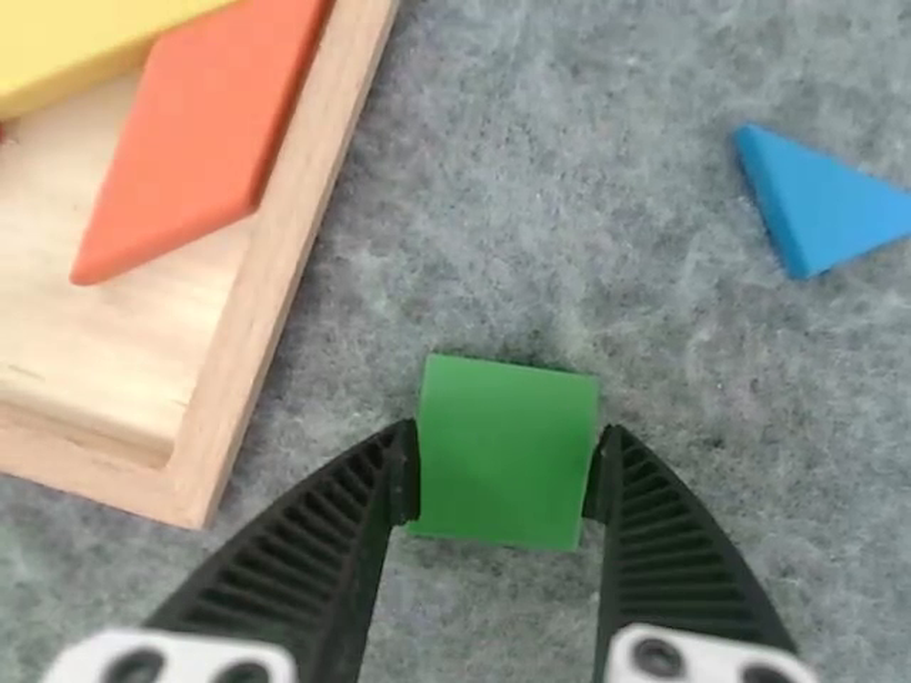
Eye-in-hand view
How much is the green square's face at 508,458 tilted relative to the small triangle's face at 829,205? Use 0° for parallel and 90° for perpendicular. 1°
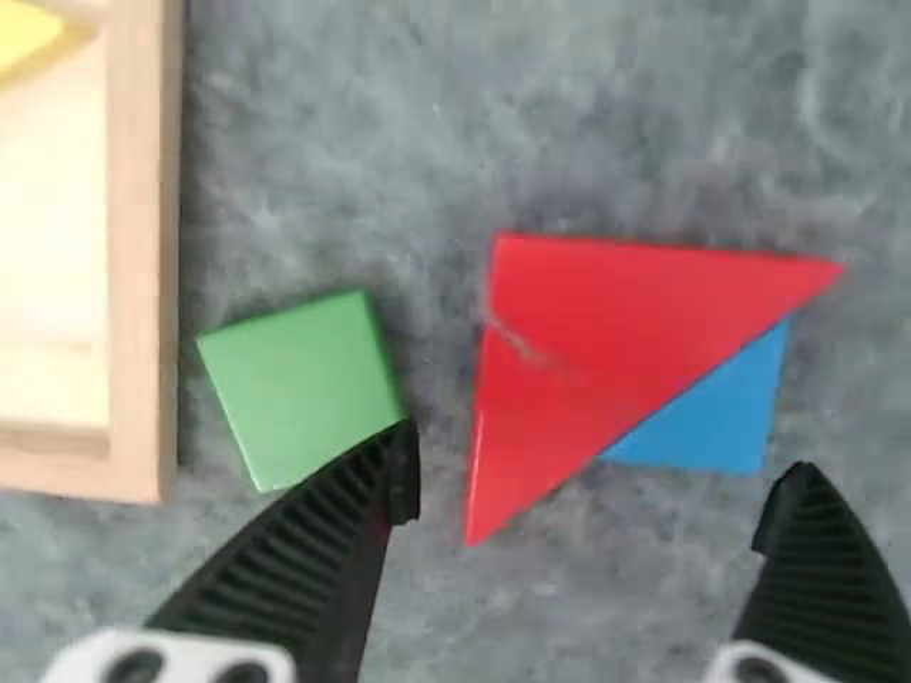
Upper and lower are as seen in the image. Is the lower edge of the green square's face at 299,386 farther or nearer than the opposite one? farther
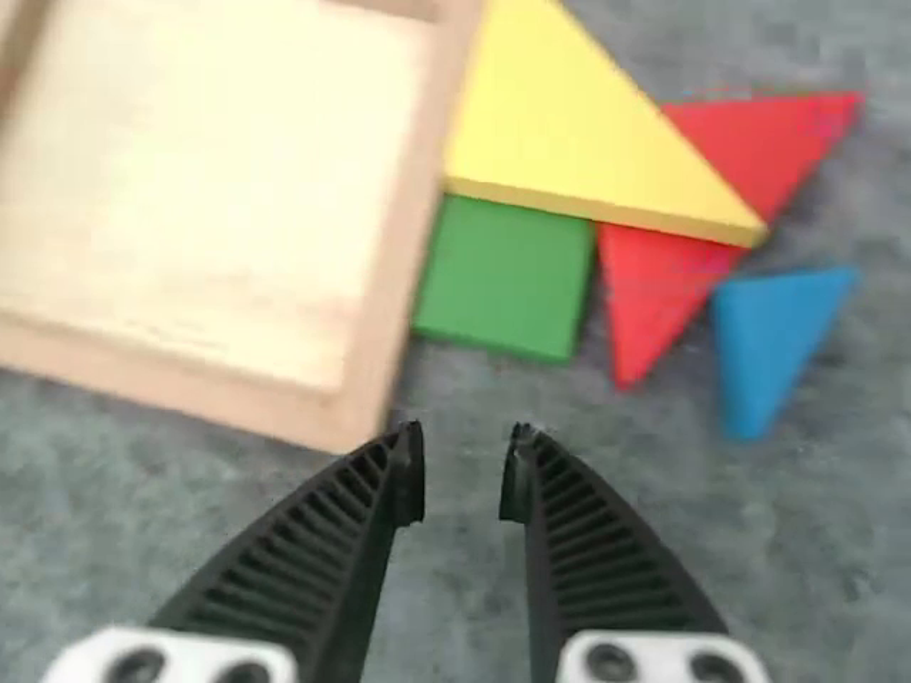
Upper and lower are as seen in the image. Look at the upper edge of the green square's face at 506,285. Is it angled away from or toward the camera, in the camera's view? away from the camera
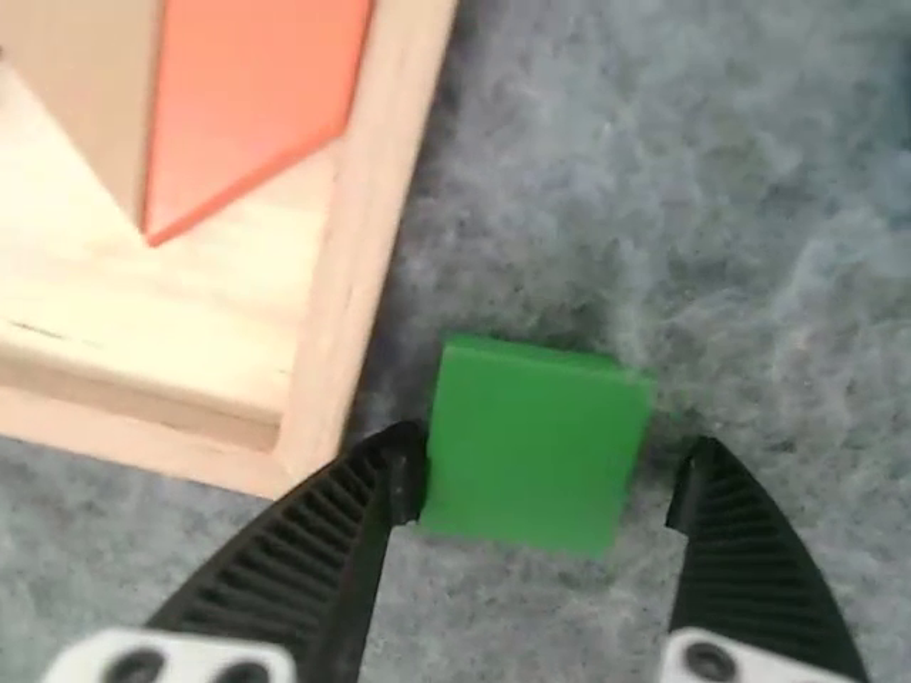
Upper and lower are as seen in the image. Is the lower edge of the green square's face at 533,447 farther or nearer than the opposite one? farther
